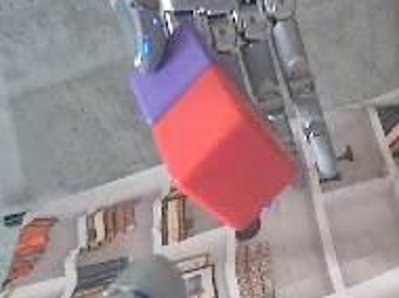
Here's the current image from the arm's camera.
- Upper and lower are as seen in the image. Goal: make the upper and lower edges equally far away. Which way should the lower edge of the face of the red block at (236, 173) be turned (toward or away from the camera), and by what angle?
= Turn it toward the camera by 27°
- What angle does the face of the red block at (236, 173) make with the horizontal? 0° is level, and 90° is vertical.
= 78°
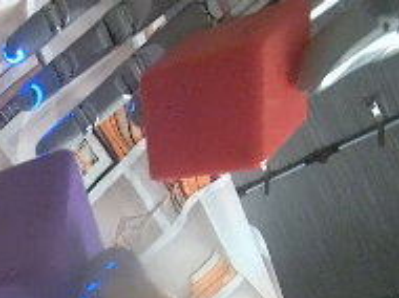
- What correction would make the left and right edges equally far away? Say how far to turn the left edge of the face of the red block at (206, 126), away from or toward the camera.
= Turn it toward the camera by 18°
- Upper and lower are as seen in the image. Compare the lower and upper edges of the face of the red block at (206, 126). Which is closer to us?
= Upper
